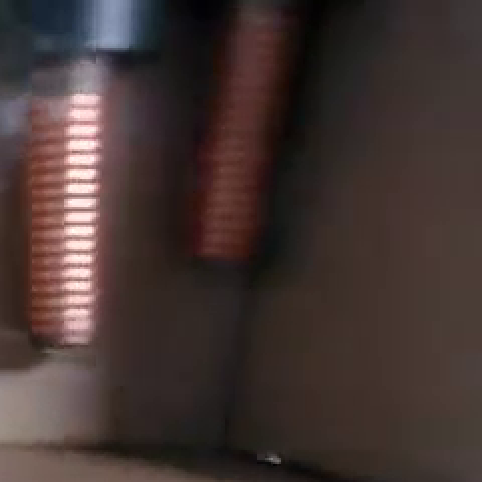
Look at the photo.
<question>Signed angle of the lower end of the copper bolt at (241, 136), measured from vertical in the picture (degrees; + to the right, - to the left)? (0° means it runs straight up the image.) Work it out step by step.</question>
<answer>Ends: lower (220, 262); upper (263, 0)
Result: -9</answer>
